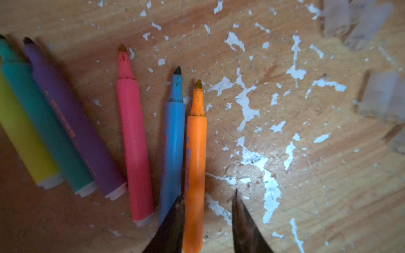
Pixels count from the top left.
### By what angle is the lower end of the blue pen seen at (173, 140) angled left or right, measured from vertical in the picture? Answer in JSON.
{"direction": "left", "degrees": 4}

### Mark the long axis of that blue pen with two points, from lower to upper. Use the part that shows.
(168, 225) and (178, 66)

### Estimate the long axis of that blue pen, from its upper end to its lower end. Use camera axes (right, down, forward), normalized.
(-0.06, 1.00, 0.02)

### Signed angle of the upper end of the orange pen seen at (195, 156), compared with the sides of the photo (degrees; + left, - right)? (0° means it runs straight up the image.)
-2

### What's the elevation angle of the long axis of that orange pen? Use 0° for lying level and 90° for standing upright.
1°

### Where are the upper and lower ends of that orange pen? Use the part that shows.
(198, 79) and (192, 252)

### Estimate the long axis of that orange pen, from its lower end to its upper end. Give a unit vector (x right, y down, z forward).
(0.03, -1.00, 0.00)

